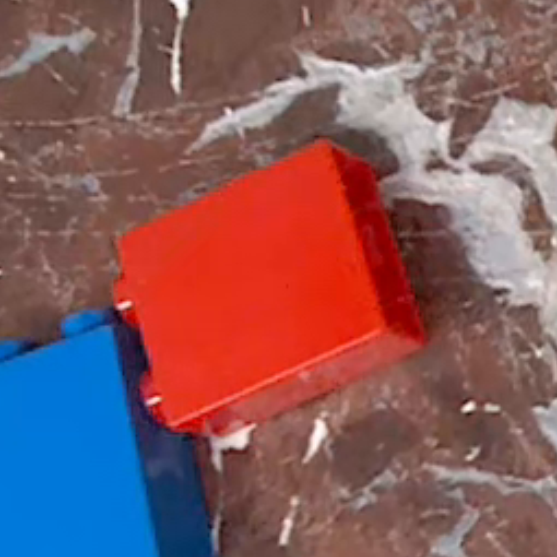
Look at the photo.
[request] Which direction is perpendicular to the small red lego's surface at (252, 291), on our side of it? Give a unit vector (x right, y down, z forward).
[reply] x=-0.50, y=-0.18, z=-0.85
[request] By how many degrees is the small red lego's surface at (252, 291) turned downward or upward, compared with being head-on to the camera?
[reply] 11 deg up
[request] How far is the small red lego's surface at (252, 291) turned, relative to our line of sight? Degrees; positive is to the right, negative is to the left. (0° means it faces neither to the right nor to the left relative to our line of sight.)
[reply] -31
